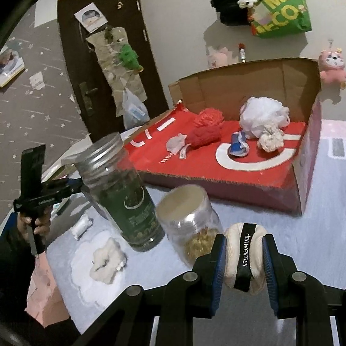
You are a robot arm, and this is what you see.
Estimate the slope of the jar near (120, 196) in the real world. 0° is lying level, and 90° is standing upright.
86 deg
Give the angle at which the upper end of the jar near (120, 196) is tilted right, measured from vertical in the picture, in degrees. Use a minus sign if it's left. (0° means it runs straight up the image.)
-32
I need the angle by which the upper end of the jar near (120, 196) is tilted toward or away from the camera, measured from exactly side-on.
24 deg toward the camera
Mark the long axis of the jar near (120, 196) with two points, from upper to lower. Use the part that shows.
(92, 144) and (155, 245)
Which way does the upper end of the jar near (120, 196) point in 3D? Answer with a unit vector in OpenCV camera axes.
(-0.38, -0.83, -0.40)
